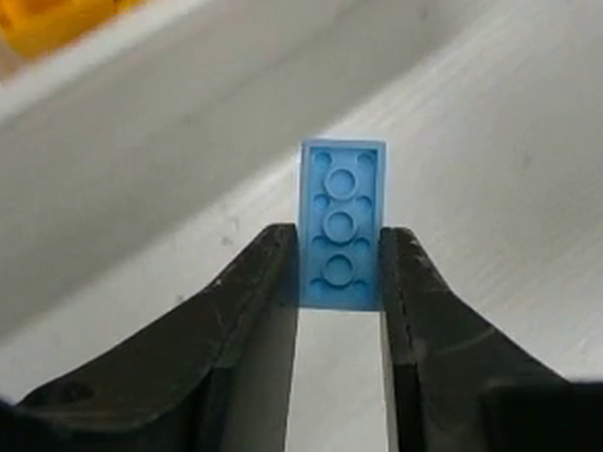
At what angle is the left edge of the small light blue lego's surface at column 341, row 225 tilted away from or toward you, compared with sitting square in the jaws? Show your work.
Normal (right, down, forward): [0.02, 0.15, -0.99]
Line between the fingertips: [0.99, 0.00, -0.10]
Result: Toward by 7°
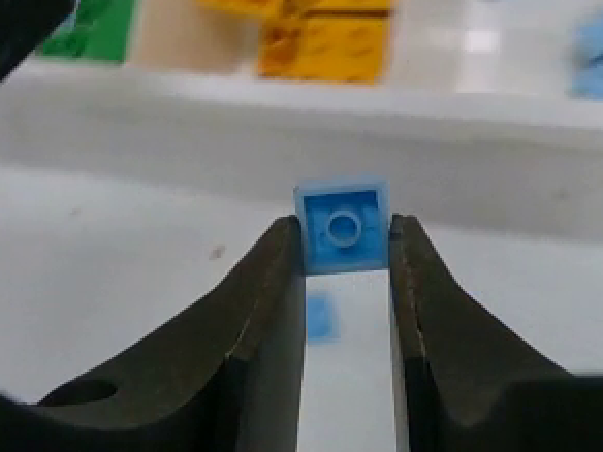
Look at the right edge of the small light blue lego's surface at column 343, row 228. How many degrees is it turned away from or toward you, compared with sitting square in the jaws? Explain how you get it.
Normal (right, down, forward): [-0.14, 0.01, -0.99]
Line between the fingertips: [0.99, -0.01, -0.10]
Result: Toward by 2°
